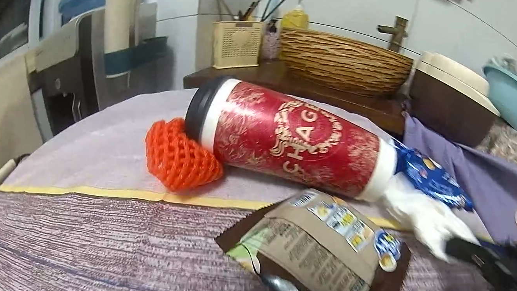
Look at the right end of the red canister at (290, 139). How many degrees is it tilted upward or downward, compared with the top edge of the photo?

Down by 20 degrees

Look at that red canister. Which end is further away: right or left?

Right

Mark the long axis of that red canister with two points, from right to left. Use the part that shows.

(389, 182) and (188, 108)

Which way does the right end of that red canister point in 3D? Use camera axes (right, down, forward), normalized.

x=0.94, y=0.32, z=0.10

